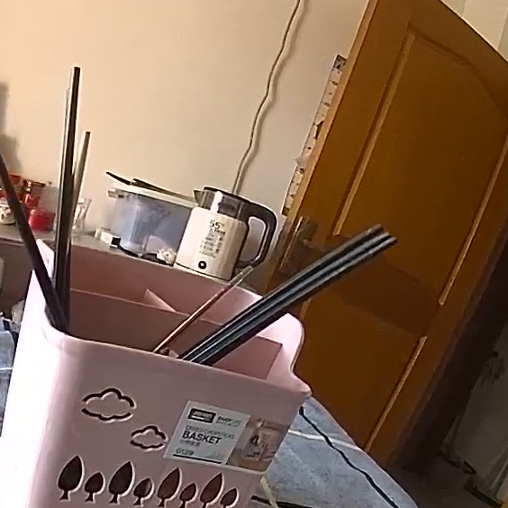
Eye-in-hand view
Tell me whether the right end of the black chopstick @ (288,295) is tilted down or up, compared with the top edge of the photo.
up

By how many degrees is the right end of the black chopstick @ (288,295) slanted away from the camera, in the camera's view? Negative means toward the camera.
5

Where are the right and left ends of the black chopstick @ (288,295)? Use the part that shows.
(388,229) and (189,367)

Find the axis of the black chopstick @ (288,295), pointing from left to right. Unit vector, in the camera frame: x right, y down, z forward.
[0.79, -0.61, 0.08]

